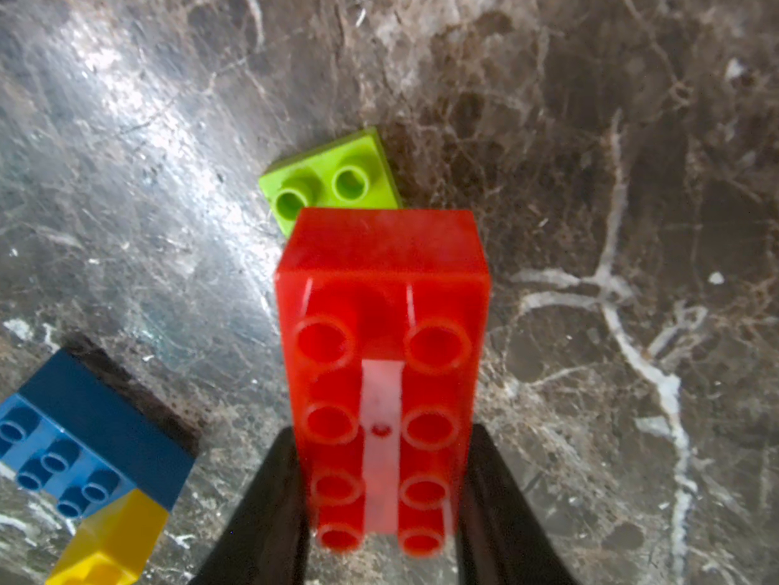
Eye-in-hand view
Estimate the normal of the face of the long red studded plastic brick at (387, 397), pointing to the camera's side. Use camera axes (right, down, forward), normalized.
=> [-0.02, 0.59, -0.81]
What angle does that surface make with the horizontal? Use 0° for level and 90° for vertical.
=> 2 deg
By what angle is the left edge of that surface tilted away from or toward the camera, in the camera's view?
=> 2 deg away
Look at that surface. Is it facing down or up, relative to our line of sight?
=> Down
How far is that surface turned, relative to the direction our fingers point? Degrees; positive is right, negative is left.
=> -2
